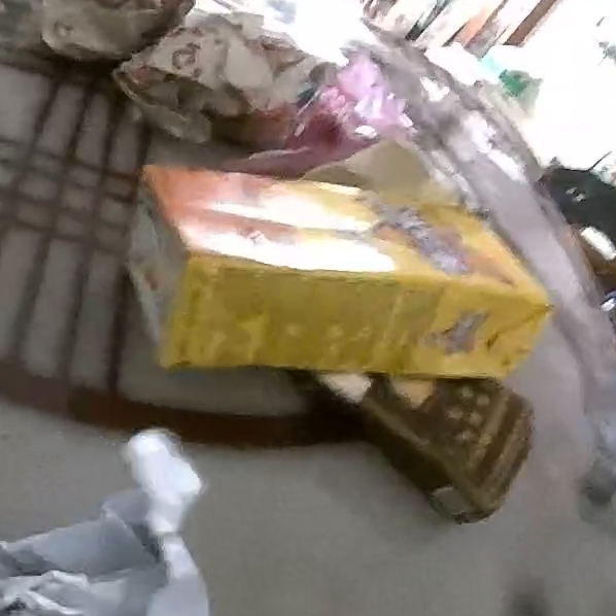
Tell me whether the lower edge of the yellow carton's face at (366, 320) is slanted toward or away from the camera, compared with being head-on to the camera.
away from the camera
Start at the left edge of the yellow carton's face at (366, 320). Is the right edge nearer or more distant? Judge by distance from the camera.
more distant
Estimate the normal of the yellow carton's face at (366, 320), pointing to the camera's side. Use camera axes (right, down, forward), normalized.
x=0.40, y=0.56, z=-0.73
